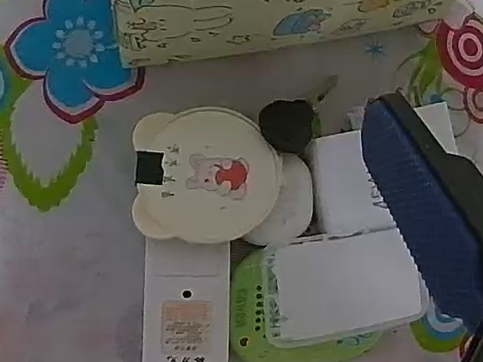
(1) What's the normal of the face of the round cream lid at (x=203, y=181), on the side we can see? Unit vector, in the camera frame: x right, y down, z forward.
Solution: x=0.13, y=-0.17, z=-0.98
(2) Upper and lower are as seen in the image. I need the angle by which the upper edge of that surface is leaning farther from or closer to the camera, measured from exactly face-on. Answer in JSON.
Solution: {"direction": "farther", "degrees": 10}
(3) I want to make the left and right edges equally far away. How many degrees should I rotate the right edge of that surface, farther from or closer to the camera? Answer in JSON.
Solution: {"turn": "closer", "degrees": 4}
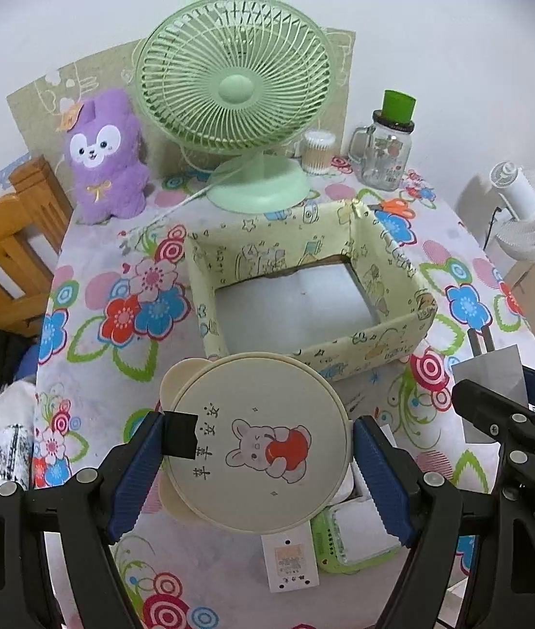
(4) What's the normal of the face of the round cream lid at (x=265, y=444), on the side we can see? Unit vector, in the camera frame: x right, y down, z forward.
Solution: x=0.07, y=-0.36, z=-0.93
